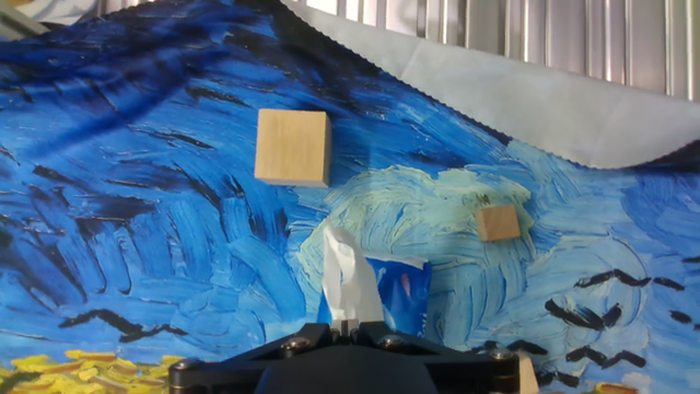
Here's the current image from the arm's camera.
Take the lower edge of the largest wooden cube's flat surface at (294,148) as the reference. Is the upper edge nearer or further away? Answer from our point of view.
further away
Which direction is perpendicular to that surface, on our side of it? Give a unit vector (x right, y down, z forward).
x=-0.05, y=-0.08, z=-1.00
